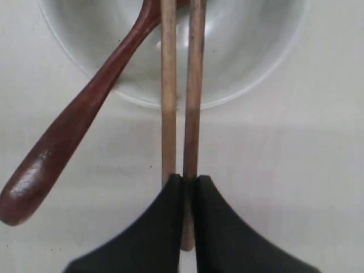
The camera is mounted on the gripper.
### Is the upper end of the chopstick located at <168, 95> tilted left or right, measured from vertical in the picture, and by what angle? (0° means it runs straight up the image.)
0 deg

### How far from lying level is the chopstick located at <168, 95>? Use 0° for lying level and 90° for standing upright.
3 deg

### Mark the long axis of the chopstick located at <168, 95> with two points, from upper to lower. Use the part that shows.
<168, 0> and <168, 184>

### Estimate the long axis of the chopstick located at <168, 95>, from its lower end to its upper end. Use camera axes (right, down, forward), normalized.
(0.01, -0.99, -0.16)

